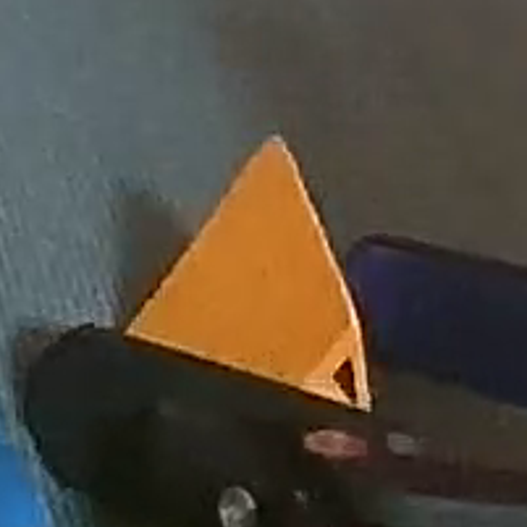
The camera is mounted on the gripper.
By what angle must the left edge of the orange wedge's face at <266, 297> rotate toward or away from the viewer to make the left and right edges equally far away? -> Turn it 49 degrees toward the viewer.
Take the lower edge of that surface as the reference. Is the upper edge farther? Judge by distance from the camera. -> Yes.
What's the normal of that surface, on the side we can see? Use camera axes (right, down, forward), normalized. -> (-0.74, -0.21, -0.64)
